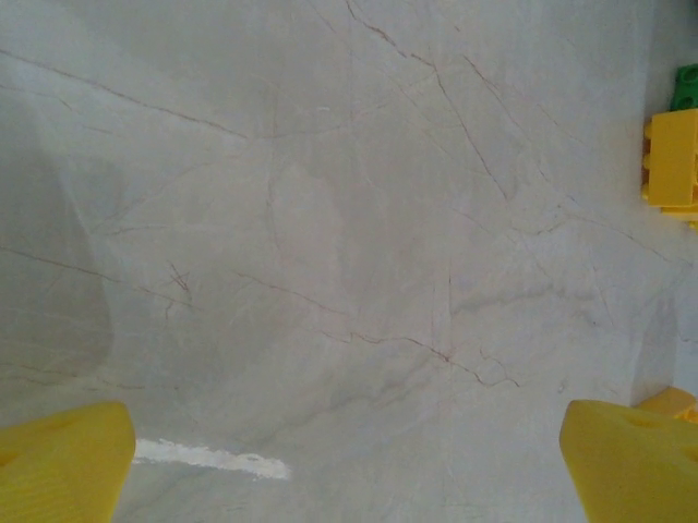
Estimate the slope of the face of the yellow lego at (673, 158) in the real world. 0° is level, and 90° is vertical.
90°

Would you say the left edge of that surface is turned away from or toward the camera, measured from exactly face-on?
Away

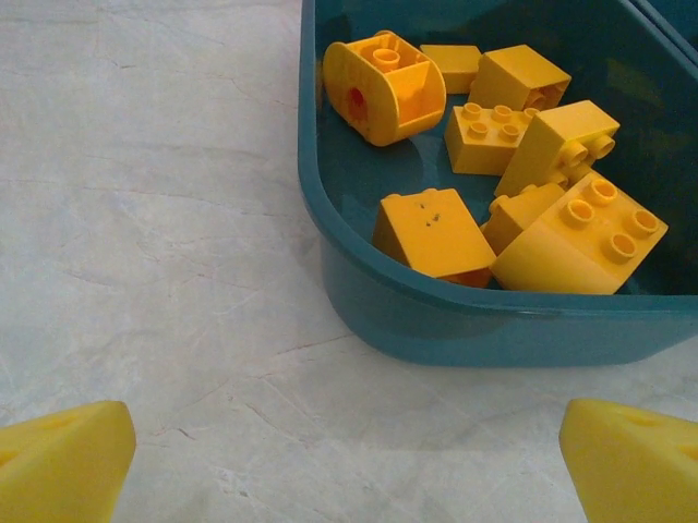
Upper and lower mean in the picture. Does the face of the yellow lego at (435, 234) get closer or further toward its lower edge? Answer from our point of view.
Closer

